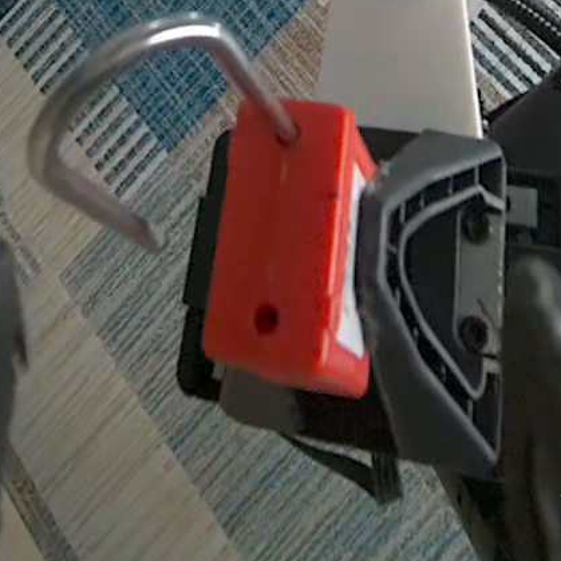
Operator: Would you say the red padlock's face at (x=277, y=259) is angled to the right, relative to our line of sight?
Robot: no
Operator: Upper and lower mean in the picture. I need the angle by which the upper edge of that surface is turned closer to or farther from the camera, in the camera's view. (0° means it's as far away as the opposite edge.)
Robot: farther by 4 degrees
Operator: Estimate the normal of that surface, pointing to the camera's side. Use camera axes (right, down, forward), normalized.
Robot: x=-0.16, y=-0.05, z=-0.99
